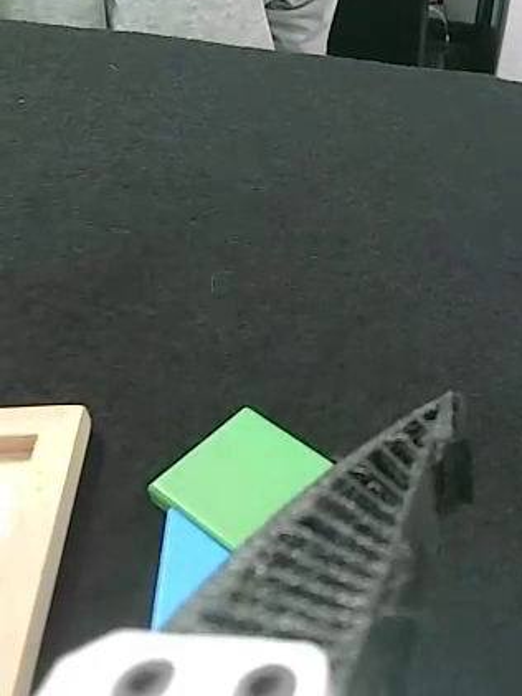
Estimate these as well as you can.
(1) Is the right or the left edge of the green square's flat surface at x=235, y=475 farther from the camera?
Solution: left
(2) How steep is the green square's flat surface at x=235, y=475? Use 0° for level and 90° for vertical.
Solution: 1°
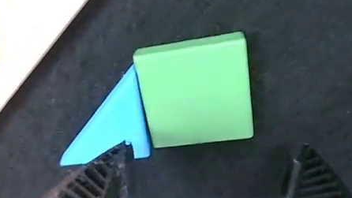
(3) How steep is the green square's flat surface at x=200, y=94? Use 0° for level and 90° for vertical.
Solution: 2°
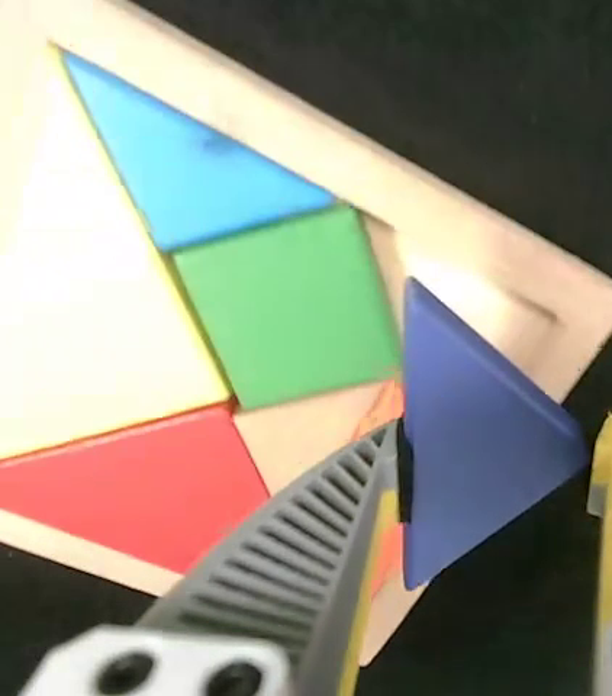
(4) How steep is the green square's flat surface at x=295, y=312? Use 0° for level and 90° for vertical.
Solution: 1°
